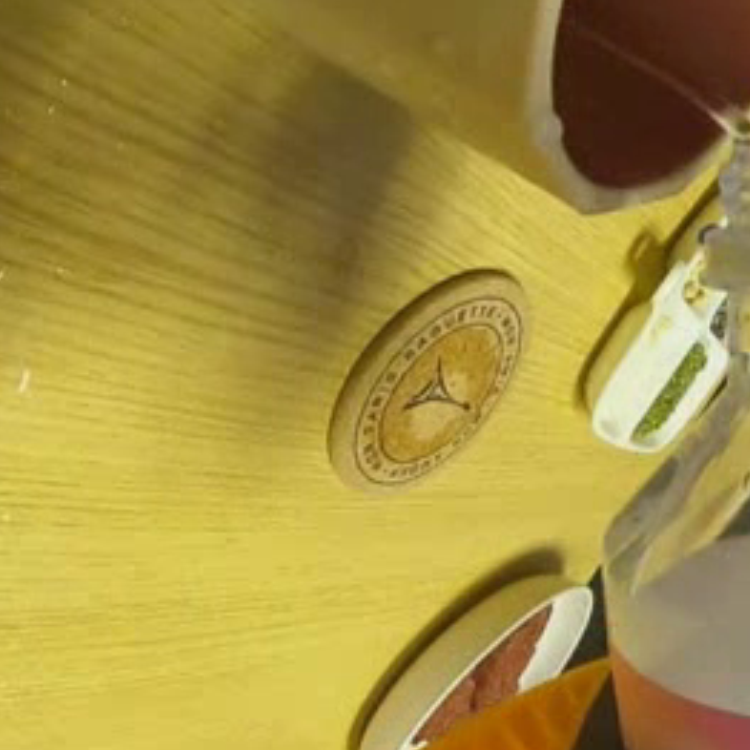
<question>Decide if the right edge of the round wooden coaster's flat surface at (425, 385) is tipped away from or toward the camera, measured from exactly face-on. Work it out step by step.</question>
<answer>Normal (right, down, forward): (0.68, 0.46, -0.57)
Result: away</answer>
